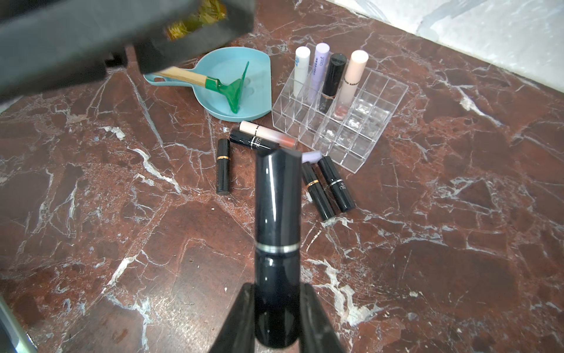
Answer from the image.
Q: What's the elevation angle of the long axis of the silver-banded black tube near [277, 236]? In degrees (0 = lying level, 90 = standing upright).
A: 22°.
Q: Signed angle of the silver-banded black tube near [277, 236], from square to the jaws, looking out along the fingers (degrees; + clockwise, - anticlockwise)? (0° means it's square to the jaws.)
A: -1
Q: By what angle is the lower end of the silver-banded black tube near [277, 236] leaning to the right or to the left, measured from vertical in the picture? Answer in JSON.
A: {"direction": "none", "degrees": 0}
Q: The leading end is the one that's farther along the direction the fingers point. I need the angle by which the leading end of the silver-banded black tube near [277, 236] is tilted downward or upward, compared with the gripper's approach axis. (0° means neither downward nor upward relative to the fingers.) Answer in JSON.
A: {"direction": "up", "degrees": 63}
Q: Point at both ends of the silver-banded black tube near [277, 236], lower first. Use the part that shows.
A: [277, 347] and [277, 148]
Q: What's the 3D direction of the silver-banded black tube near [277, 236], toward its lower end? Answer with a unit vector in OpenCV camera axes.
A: [0.00, 1.00, -0.01]
